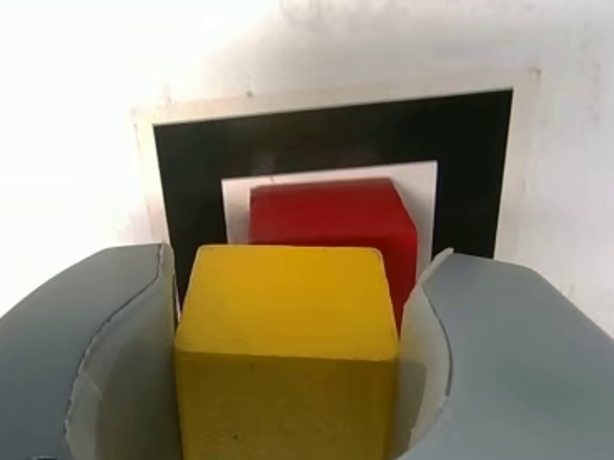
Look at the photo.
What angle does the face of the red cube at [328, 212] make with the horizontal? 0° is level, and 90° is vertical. 89 deg
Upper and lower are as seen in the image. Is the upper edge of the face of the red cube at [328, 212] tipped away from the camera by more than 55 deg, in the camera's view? yes
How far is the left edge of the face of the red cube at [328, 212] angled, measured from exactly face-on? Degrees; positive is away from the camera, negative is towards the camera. 1
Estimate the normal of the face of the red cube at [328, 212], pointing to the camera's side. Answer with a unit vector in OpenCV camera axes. [-0.02, -0.93, -0.37]
